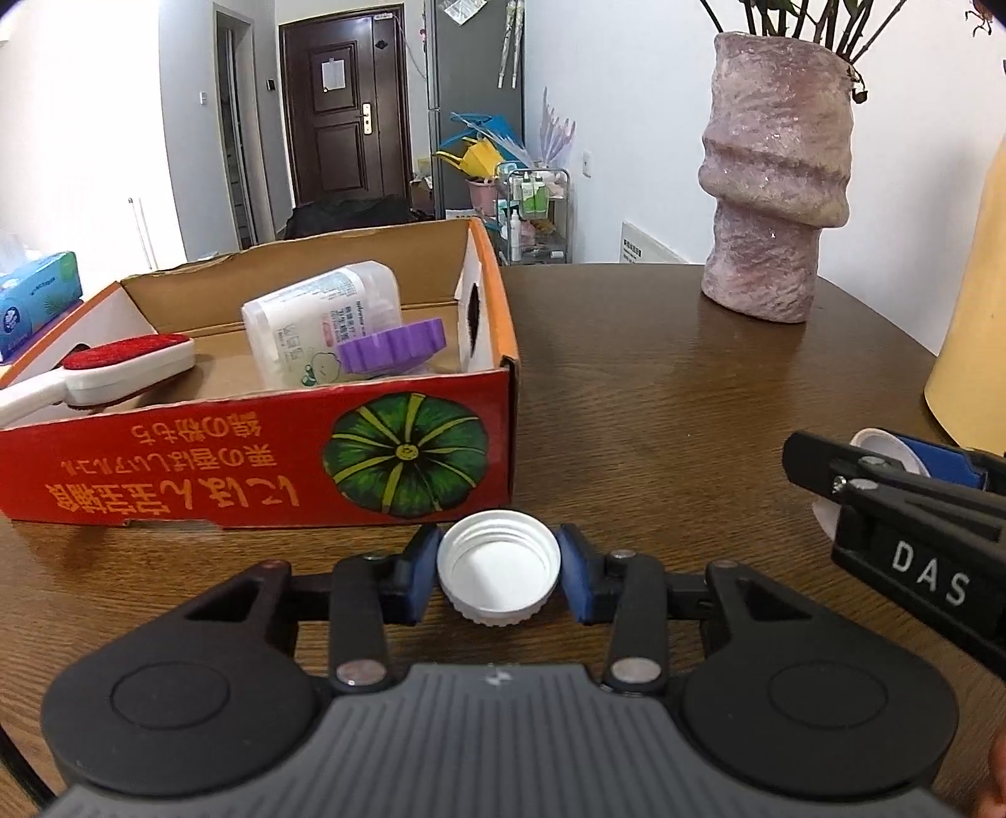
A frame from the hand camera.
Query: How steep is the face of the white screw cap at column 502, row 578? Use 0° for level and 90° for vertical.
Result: 5°
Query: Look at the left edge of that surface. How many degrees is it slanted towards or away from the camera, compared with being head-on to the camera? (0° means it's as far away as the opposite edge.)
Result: Away from the camera by 4°
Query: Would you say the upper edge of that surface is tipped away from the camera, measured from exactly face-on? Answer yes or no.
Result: Yes
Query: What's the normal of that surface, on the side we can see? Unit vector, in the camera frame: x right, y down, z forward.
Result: x=-0.06, y=-0.77, z=-0.64
